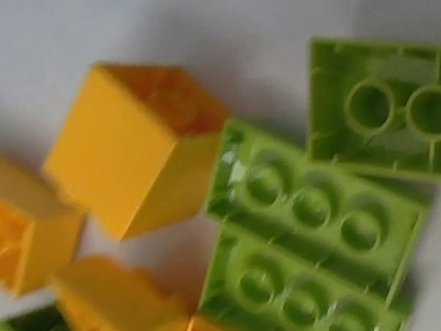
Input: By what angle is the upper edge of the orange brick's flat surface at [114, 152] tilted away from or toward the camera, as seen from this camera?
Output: toward by 13 deg
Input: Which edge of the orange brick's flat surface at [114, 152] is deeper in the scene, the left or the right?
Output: left
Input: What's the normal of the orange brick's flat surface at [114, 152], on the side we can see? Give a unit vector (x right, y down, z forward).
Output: (-0.59, 0.17, -0.79)
